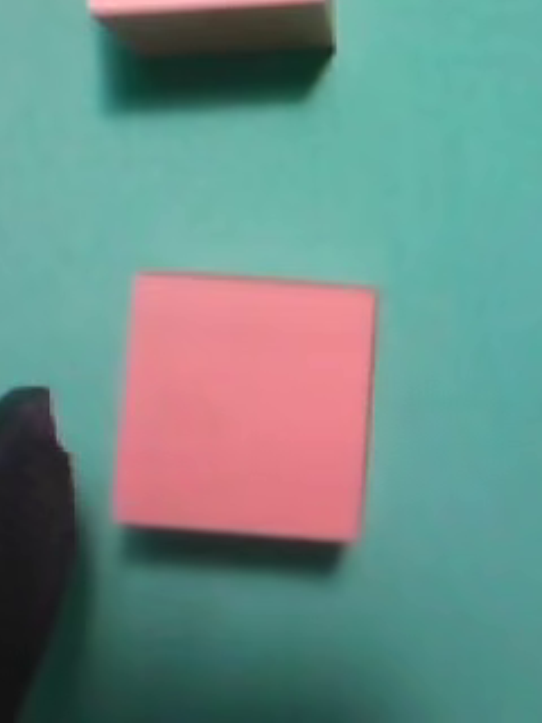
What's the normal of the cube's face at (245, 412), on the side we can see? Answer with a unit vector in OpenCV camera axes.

(-0.10, 0.13, -0.99)

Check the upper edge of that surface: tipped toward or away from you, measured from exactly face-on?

toward me

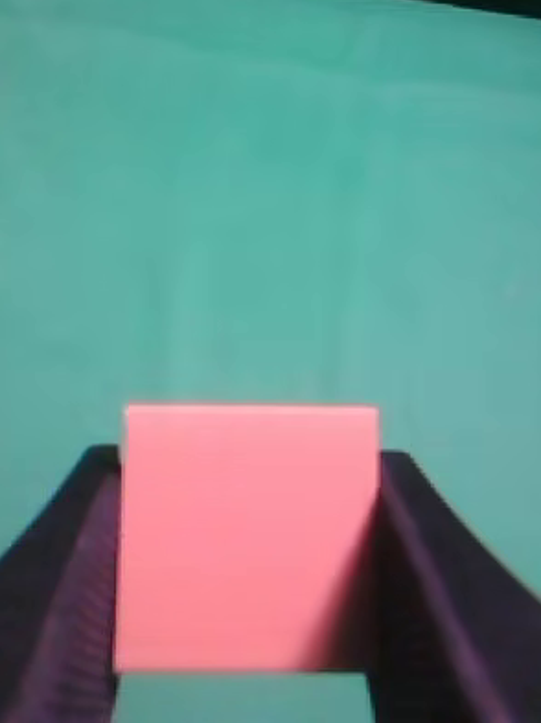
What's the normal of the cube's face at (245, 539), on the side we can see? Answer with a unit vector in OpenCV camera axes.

(0.06, -0.08, -1.00)

